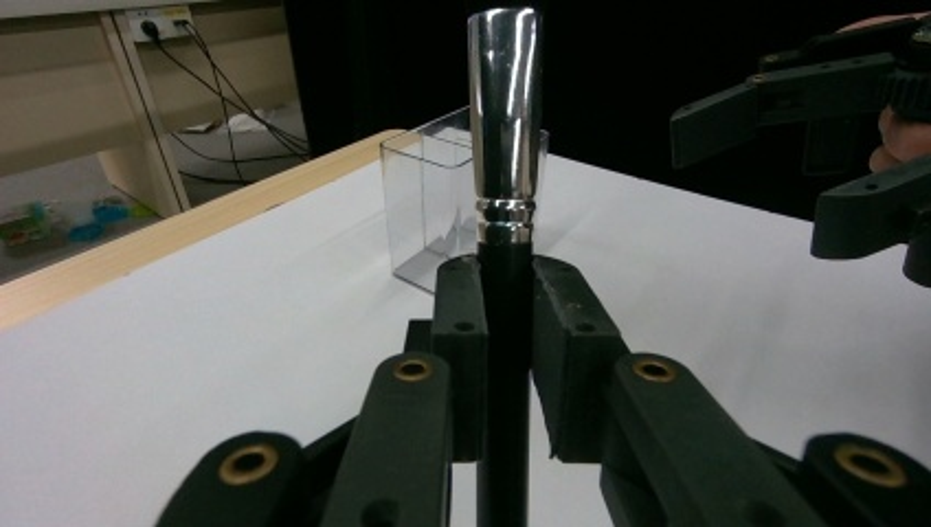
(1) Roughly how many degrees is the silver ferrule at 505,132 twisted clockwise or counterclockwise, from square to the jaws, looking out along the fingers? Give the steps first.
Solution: Ends: upper 505,9; lower 504,242
Axis, lower to upper (right, down, forward): [-0.01, -0.98, -0.18]
Fingers: [0.00, -0.32, 0.95]
Result: 1 deg CCW.
